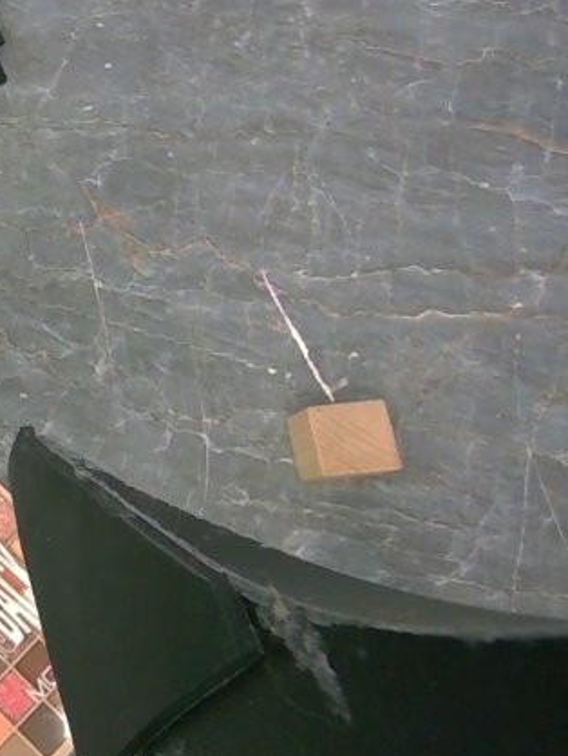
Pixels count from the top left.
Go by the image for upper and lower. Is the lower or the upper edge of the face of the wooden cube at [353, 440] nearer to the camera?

The lower edge

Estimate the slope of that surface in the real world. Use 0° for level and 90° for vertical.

1°

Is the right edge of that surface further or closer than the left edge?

Further

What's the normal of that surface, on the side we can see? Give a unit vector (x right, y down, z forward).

[0.26, -0.22, -0.94]

